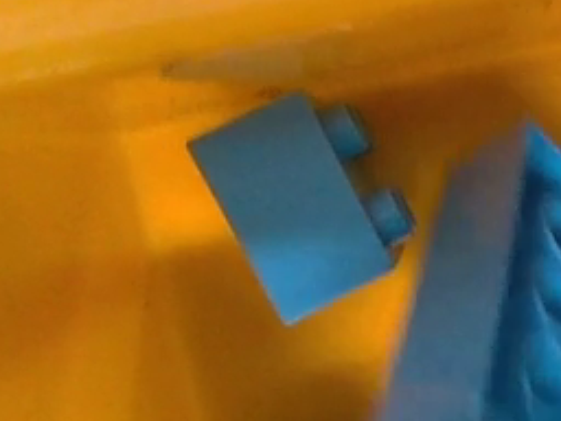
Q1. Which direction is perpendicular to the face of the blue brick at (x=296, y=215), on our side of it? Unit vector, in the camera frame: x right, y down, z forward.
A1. (-0.26, 0.07, -0.96)

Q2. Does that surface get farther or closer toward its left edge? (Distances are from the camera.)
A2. farther

